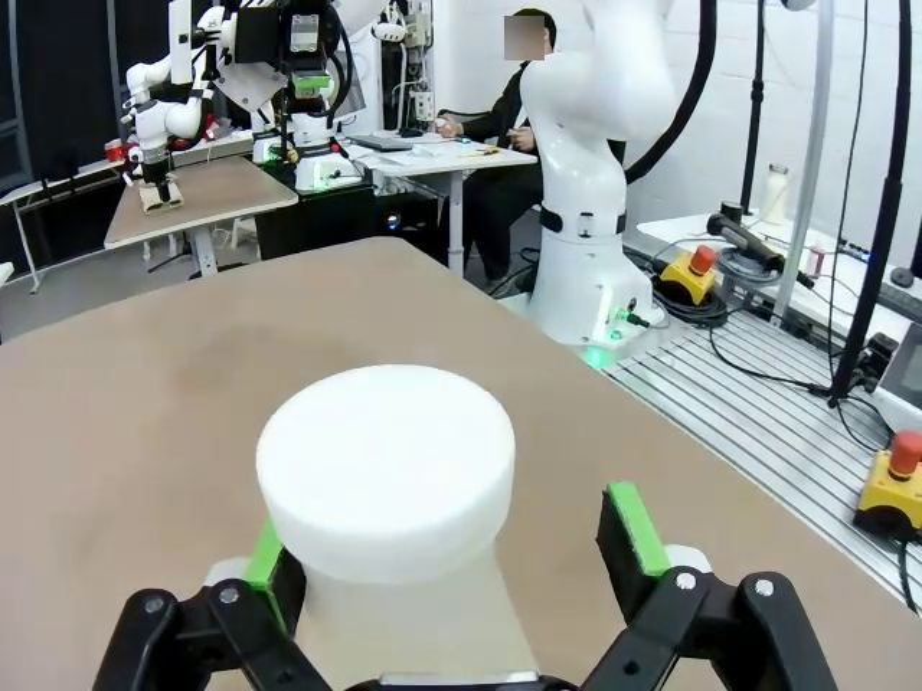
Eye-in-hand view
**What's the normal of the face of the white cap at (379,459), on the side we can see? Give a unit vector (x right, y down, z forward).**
x=-0.04, y=-0.84, z=-0.55

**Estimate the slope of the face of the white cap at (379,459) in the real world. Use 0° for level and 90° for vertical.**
5 degrees.

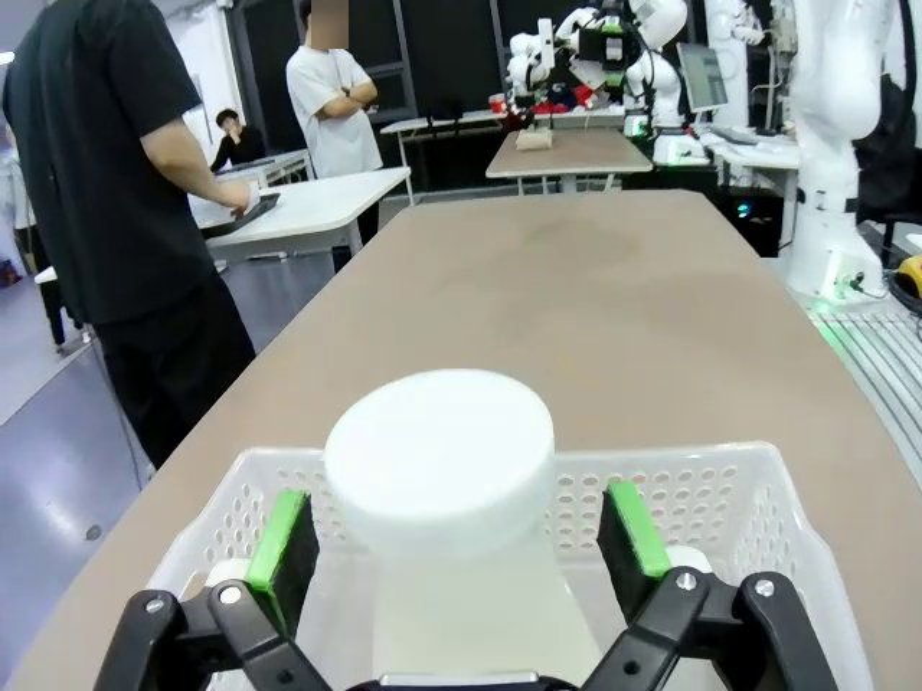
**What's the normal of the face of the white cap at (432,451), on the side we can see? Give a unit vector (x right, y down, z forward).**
x=-0.15, y=-0.86, z=-0.48

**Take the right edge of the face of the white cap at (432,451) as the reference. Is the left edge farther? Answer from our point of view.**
Yes.

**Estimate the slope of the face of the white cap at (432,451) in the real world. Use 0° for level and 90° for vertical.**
2 degrees.

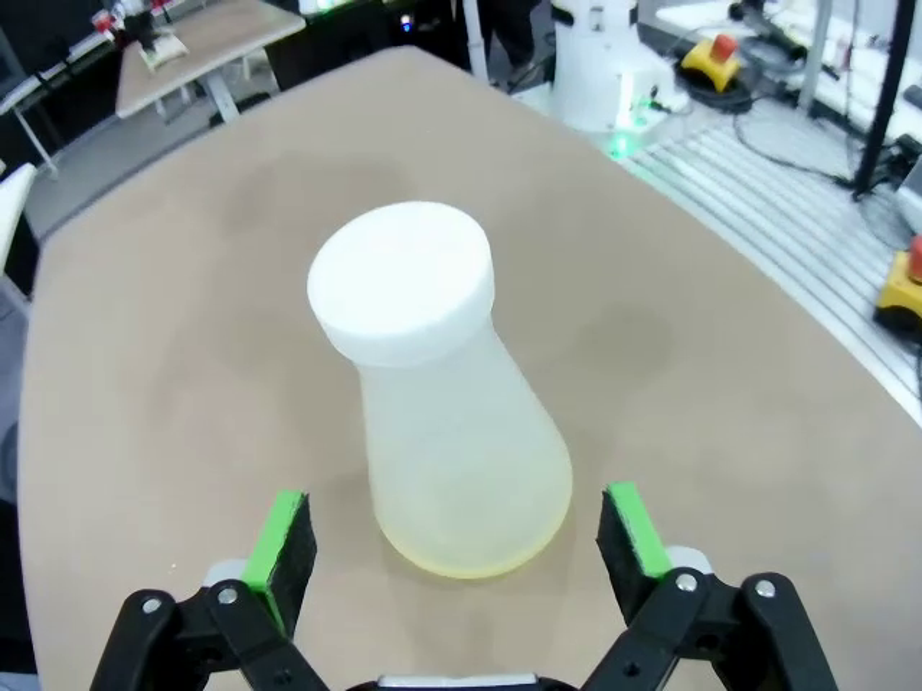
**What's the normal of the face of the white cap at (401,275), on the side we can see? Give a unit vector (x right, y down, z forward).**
x=-0.14, y=-0.55, z=-0.83

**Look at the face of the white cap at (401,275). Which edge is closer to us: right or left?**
Right.

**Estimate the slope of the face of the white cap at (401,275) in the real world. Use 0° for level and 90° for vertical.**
4 degrees.

